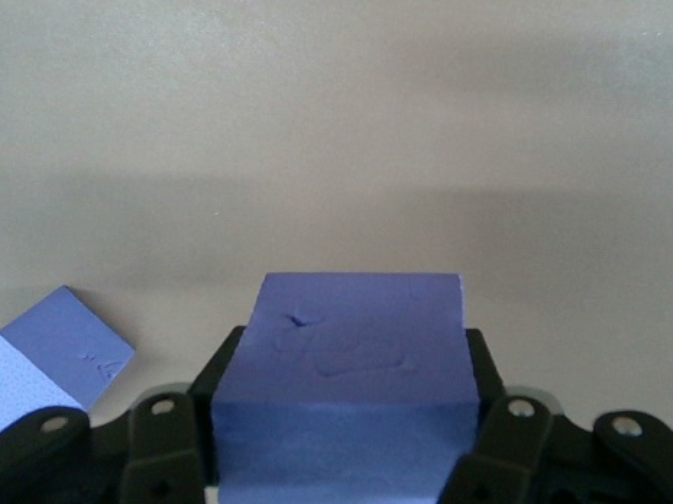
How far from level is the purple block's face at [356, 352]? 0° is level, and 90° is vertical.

84°.

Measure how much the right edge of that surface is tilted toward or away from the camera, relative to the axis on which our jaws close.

3° away.

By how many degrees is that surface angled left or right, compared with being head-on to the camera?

0°.

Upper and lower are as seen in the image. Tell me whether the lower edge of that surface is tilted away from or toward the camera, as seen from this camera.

Toward.

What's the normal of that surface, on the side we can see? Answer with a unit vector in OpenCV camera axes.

(-0.01, -0.89, -0.46)

